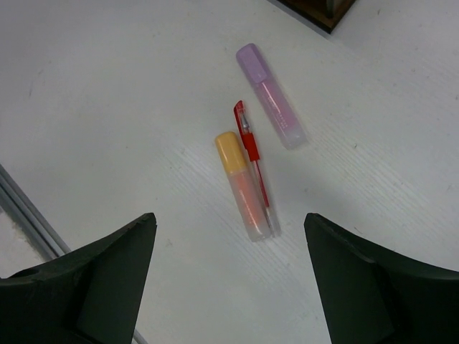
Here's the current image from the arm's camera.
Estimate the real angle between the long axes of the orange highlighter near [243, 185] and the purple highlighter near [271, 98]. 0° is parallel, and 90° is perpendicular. 8°
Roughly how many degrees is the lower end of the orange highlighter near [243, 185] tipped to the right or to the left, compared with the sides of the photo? right by 20°
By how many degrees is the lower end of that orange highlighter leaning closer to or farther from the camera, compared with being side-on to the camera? 0°
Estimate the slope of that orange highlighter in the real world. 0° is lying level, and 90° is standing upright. 3°
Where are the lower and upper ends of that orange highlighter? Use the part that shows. [262, 239] and [224, 133]
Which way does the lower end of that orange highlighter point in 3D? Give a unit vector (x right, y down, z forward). (0.34, 0.94, -0.06)
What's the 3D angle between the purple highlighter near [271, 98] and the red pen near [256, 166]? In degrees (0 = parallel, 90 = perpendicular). 11°
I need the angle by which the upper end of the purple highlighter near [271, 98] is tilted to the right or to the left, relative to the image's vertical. left by 29°
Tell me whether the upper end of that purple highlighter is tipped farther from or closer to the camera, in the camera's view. farther
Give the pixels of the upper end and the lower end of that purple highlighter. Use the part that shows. [242, 47] and [297, 146]
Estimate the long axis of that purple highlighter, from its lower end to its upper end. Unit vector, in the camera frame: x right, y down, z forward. (-0.46, -0.88, 0.08)
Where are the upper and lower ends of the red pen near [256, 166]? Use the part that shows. [236, 101] and [275, 231]
